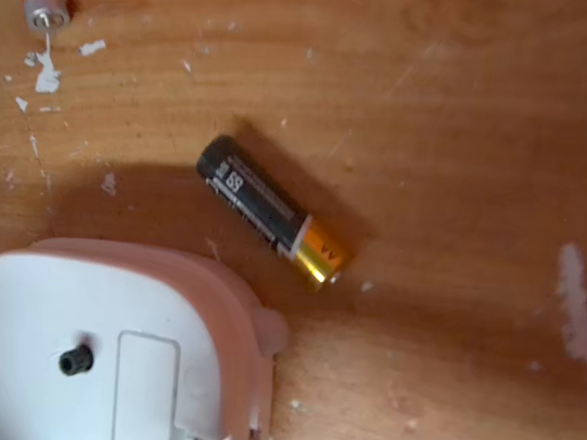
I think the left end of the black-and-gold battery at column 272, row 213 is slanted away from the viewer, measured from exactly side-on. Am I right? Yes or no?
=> yes
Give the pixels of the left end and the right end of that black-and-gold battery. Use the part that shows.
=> column 204, row 149 and column 339, row 276
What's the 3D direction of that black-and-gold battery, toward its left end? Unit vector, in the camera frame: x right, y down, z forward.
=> x=-0.74, y=-0.65, z=0.19
